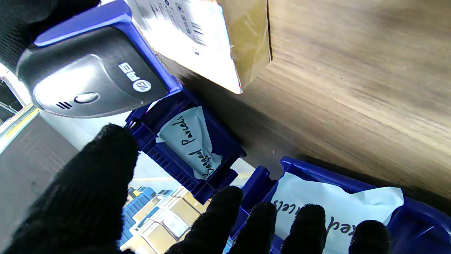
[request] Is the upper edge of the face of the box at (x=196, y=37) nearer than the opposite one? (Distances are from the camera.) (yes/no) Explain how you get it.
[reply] Normal (right, down, forward): (-0.65, 0.69, -0.32)
Result: yes
